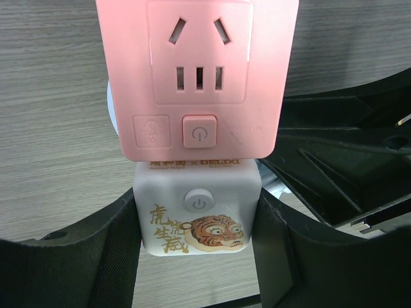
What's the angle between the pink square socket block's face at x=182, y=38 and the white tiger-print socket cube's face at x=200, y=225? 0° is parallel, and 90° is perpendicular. 2 degrees.
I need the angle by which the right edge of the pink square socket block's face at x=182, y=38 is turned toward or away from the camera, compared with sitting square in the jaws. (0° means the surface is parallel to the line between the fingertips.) 2 degrees away from the camera.
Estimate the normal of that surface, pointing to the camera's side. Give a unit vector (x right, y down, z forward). (0.04, 0.48, -0.88)
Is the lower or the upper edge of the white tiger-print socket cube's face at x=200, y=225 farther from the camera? The lower edge.
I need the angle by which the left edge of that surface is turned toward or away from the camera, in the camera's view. 4 degrees toward the camera.
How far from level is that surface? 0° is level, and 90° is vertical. 8 degrees.
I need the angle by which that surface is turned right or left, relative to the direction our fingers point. 4 degrees right.
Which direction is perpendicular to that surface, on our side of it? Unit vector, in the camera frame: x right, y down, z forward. (0.07, 0.49, -0.87)
